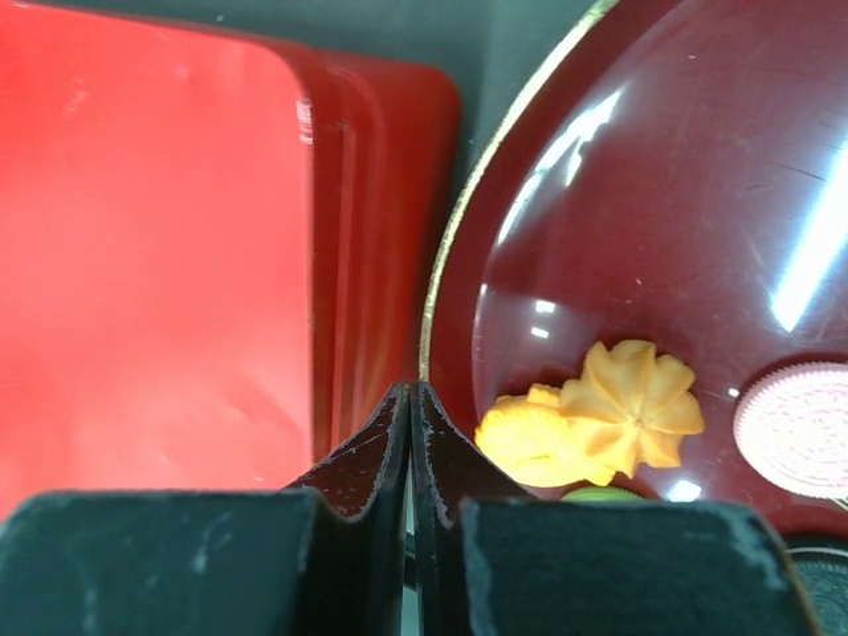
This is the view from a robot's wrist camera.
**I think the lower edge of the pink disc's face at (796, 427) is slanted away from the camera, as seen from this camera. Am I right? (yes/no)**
yes

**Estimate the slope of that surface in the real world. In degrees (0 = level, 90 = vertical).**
1 deg

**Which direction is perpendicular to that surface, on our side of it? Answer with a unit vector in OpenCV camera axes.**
x=-0.42, y=0.38, z=-0.82

